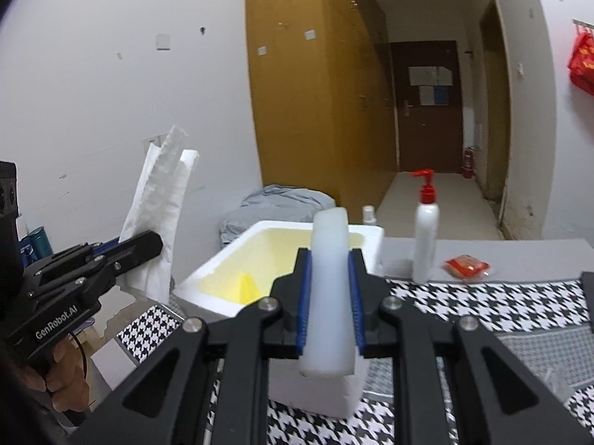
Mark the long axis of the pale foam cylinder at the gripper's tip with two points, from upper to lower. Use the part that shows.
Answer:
(328, 207) and (331, 376)
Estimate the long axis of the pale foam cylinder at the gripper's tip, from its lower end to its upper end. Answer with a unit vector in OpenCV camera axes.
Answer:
x=0.08, y=-0.72, z=0.69
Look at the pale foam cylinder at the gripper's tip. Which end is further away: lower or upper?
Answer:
upper
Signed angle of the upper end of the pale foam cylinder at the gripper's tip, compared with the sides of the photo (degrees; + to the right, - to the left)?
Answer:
-1
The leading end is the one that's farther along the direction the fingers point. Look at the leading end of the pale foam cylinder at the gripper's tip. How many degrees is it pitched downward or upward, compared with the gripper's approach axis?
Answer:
24 deg up
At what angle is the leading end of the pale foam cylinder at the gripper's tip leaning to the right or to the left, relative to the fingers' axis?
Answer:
1 deg left
